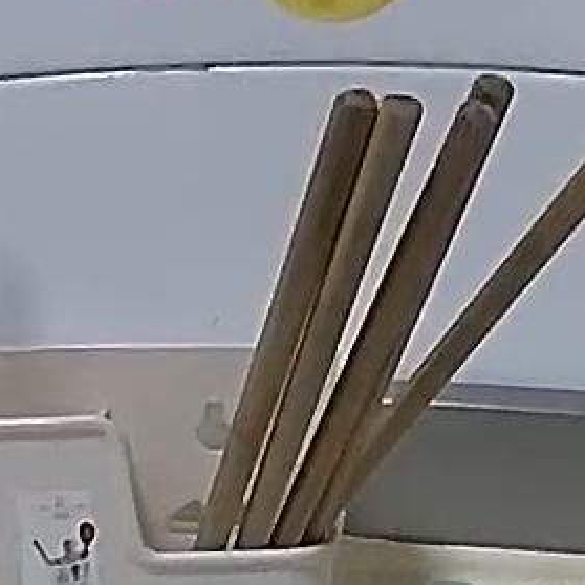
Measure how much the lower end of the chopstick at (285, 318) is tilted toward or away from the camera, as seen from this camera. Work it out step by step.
Ends: lower (210, 549); upper (362, 89)
Axis, upper to lower (right, down, forward): x=-0.23, y=0.72, z=0.66
Result: 44° away
